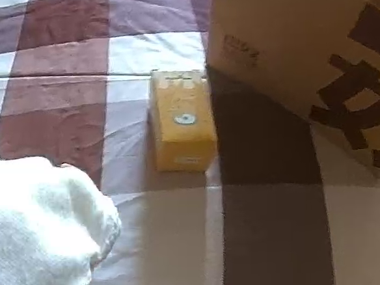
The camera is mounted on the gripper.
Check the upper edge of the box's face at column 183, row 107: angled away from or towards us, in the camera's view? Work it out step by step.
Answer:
Normal (right, down, forward): (0.15, -0.58, -0.80)
Result: Away.
